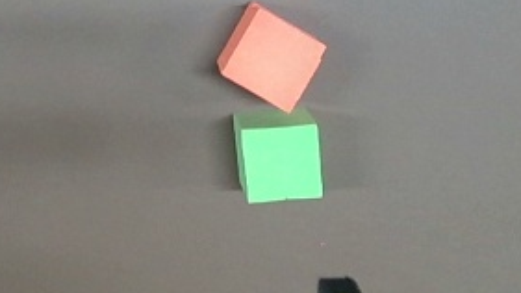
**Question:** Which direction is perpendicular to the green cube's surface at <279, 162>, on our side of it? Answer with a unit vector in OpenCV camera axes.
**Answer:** x=0.08, y=0.28, z=-0.96

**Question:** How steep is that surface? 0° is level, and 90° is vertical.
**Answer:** 1 deg

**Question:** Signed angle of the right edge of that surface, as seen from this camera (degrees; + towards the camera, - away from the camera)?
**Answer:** -6

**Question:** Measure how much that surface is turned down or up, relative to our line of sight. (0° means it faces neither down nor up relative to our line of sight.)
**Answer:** 18 deg down

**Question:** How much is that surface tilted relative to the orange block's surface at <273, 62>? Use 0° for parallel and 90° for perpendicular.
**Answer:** 2 deg

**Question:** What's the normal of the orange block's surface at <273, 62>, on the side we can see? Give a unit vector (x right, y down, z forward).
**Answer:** x=0.11, y=0.25, z=-0.96

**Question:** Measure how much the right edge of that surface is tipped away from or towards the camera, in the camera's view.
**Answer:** 8 deg away

